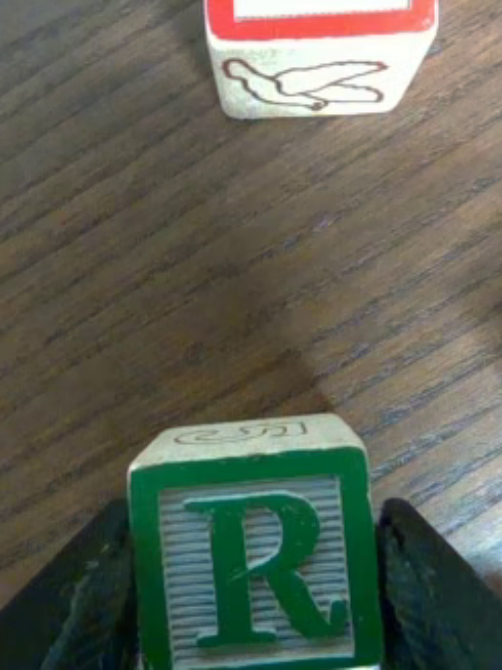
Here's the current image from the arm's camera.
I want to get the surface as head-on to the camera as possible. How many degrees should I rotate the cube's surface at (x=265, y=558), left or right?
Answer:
0°.
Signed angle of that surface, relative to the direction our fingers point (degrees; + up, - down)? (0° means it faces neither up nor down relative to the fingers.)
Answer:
32
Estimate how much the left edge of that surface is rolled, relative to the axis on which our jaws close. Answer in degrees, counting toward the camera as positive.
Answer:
-2
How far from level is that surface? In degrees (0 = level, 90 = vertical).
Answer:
3°.
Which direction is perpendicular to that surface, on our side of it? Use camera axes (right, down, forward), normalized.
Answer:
(-0.03, -0.05, -1.00)
